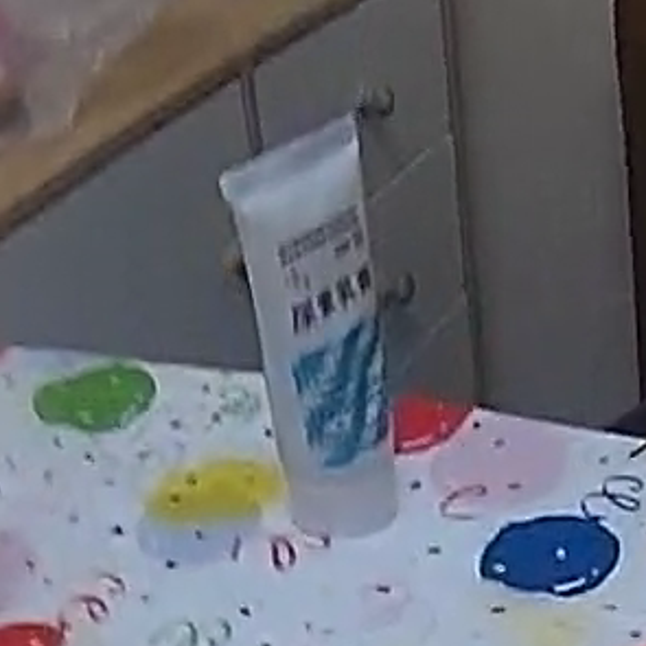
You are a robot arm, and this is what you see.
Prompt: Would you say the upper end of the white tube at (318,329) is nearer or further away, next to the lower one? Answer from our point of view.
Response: nearer

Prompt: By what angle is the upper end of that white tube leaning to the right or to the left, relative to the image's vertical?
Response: left by 8 degrees

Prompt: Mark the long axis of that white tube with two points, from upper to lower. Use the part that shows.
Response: (287,123) and (347,537)

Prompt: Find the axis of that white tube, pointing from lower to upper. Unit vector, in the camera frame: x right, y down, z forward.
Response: (-0.12, -0.93, -0.36)

